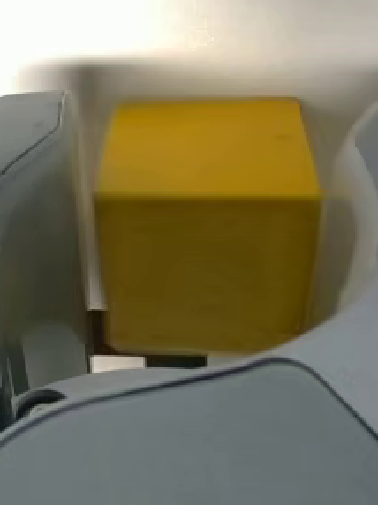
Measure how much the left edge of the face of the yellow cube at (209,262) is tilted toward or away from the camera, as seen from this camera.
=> 0°
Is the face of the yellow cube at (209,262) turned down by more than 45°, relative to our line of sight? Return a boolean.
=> false
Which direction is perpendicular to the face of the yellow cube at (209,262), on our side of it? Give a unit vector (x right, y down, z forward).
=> [-0.03, 0.52, -0.86]
